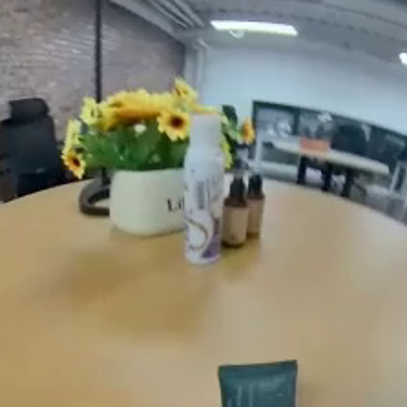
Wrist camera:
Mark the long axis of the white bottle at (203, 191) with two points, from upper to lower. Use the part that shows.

(207, 113) and (202, 263)

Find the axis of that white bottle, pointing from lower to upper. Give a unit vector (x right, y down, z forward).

(0.03, -0.98, -0.20)

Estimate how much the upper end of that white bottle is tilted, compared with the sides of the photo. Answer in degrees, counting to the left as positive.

-2

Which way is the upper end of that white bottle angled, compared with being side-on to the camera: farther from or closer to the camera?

closer

